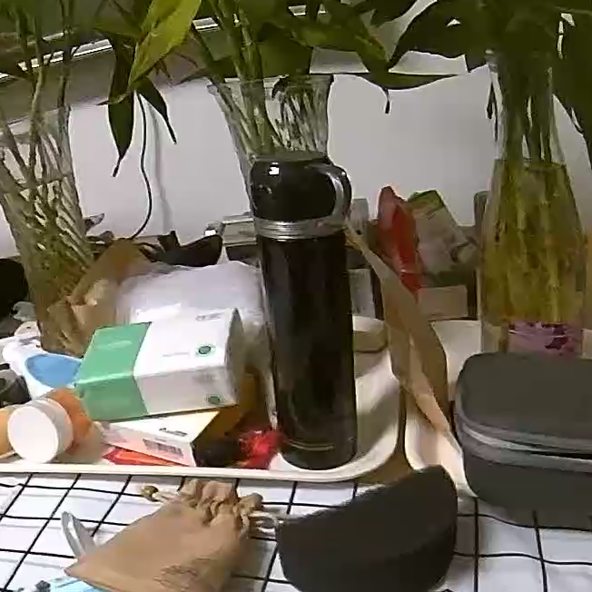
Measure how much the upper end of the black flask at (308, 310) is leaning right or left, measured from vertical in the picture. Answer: left by 4 degrees
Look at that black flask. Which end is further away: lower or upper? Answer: lower
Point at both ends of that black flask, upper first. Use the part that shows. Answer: (292, 153) and (317, 469)
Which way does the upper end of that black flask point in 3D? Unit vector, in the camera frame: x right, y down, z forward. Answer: x=-0.06, y=-0.93, z=-0.37
